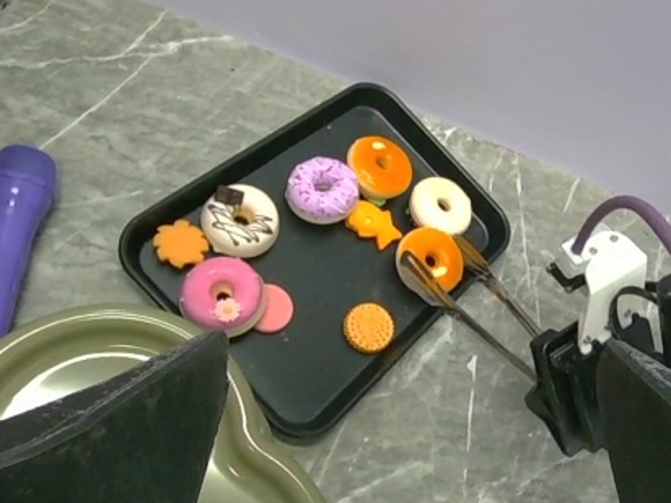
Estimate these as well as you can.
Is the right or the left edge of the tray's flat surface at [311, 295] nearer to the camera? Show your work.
Normal (right, down, forward): x=0.30, y=-0.39, z=-0.87
Result: Left.
